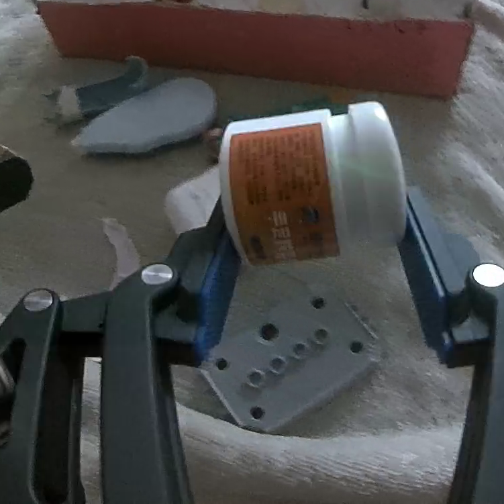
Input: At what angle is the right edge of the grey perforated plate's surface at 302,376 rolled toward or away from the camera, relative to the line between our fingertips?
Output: 1° toward the camera.
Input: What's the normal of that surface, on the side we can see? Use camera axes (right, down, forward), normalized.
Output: [-0.14, -0.38, -0.91]
